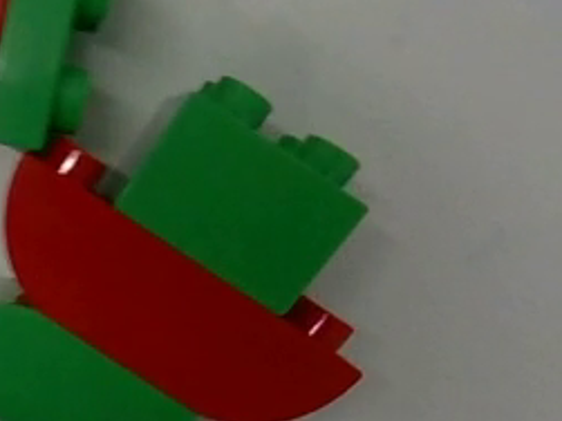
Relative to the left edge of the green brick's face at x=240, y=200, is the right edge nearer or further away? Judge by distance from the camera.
further away

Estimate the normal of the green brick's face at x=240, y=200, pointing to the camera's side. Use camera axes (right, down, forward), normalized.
(0.22, 0.08, -0.97)

